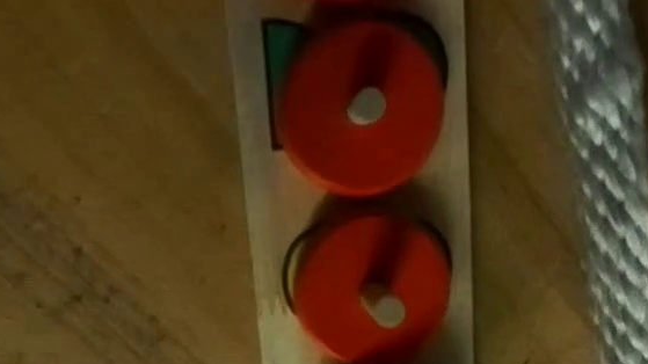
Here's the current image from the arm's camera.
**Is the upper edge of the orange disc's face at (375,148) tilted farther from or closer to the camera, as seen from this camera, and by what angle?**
closer to the camera by 2°

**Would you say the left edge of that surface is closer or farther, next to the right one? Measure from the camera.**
closer

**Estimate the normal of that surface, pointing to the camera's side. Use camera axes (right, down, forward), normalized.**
[0.13, 0.07, -0.99]

